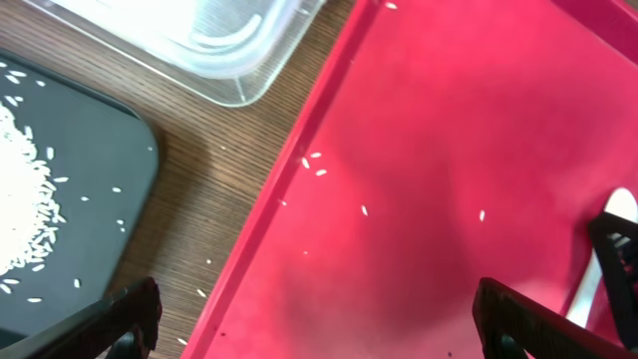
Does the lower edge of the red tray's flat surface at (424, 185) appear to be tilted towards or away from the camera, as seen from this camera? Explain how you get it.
Normal (right, down, forward): [0.15, 0.17, -0.97]
Result: Away
